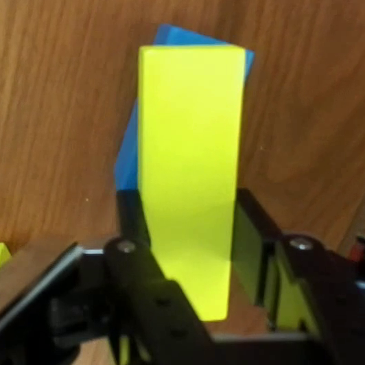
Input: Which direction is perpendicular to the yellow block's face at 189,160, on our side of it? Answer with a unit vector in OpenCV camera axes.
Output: [0.17, 0.29, -0.94]
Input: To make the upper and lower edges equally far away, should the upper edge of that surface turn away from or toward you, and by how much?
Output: turn it away from me by 15 deg
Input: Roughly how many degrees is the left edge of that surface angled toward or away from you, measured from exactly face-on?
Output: toward me by 11 deg
